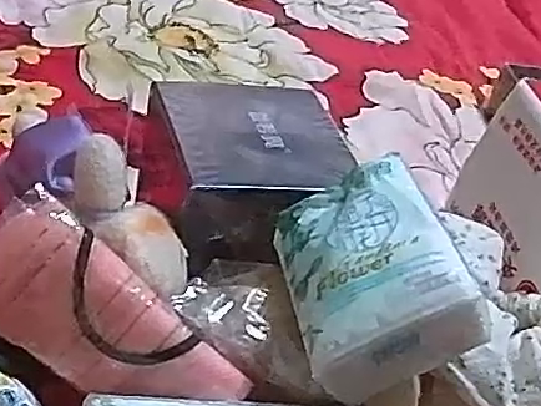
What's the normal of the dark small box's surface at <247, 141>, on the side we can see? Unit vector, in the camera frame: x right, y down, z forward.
[0.23, -0.76, -0.60]
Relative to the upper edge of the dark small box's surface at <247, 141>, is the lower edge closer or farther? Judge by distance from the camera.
closer
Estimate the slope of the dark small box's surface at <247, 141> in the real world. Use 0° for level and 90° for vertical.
4 degrees
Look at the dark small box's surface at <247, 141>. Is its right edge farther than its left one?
yes
